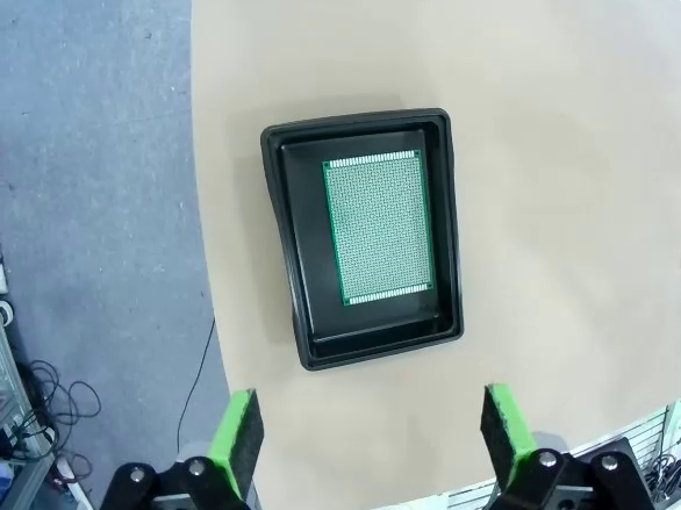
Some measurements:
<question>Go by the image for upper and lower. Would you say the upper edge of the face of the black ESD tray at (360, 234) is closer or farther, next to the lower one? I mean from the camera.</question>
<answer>closer</answer>
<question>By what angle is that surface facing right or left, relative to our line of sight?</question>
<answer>right by 12°</answer>
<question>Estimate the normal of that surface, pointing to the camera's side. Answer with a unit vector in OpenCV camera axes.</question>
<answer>x=0.16, y=0.23, z=-0.96</answer>
